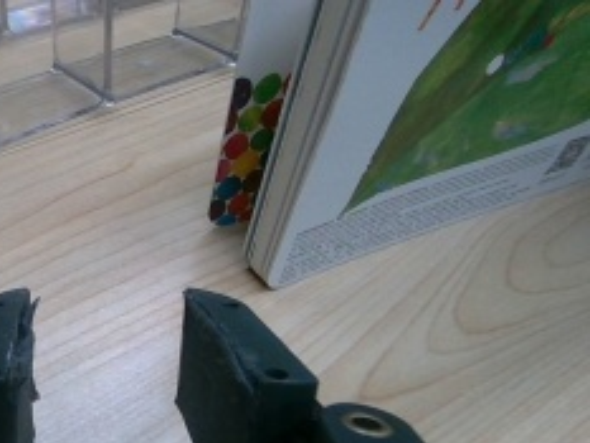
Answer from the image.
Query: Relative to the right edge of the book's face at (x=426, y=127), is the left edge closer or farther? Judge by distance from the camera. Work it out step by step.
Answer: Normal (right, down, forward): [0.63, 0.53, -0.56]
Result: closer
